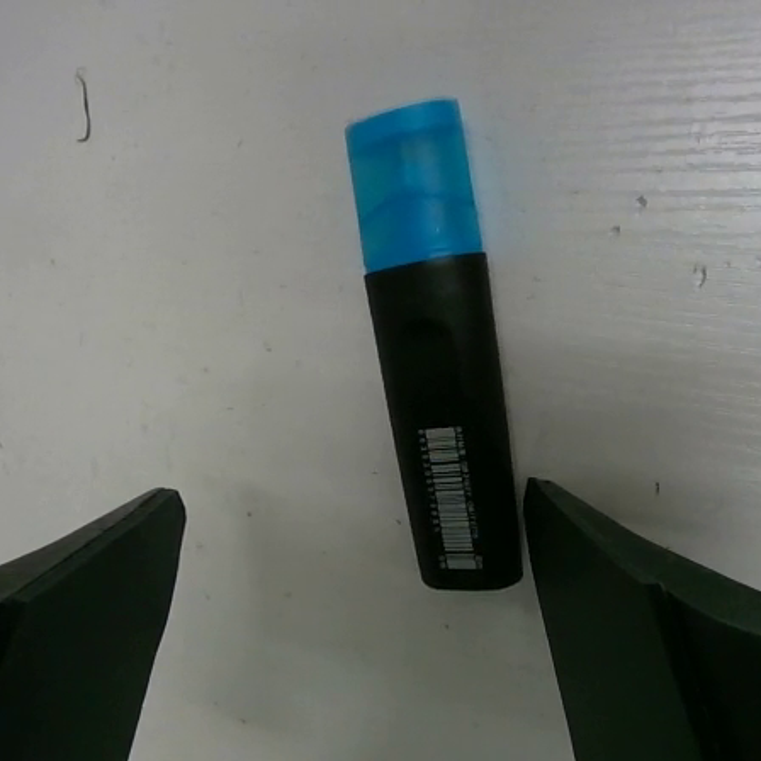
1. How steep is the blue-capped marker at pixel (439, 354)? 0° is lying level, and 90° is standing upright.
3°
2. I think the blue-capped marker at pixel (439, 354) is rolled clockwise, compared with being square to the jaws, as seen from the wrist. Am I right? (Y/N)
N
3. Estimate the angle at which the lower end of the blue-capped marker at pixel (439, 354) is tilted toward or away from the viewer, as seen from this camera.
Away from the viewer by 4°
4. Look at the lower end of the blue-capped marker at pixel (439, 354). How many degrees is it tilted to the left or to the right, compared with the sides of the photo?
To the right by 10°
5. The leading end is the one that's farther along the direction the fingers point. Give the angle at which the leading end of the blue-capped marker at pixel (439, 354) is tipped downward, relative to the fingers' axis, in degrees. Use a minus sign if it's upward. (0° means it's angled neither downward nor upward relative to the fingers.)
-47
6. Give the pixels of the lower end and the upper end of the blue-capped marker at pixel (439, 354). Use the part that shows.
(479, 590) and (397, 107)
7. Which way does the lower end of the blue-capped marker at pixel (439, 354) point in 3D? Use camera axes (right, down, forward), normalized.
[0.18, 0.98, 0.08]
